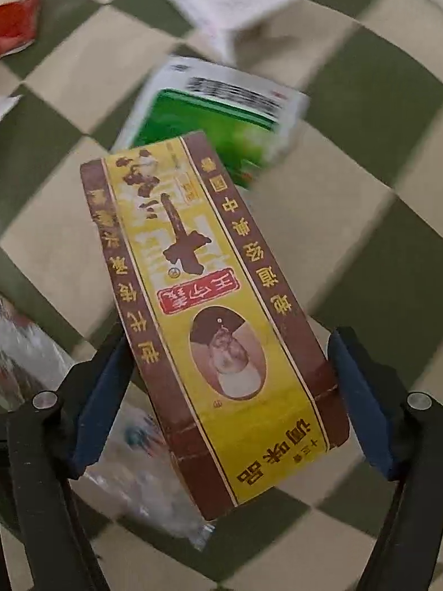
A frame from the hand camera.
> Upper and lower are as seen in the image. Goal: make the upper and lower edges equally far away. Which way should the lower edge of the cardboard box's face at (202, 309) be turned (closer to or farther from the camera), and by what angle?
Turn it 16° farther from the camera.
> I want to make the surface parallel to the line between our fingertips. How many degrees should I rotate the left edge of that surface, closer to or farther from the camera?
Turn it 6° farther from the camera.
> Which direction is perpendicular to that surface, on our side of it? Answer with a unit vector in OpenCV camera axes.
(0.08, -0.31, -0.95)
